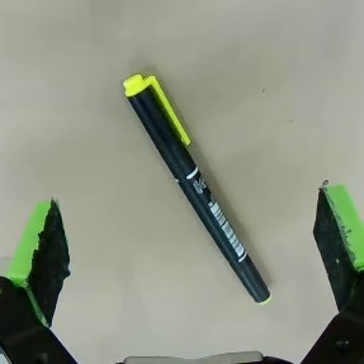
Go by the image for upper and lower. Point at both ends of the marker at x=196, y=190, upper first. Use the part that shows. x=131, y=76 and x=264, y=303
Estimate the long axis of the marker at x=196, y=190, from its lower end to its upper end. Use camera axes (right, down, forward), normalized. x=-0.46, y=-0.78, z=-0.42
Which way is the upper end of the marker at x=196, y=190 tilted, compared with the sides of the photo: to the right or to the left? Left.
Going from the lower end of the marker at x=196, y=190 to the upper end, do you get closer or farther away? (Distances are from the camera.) Closer.
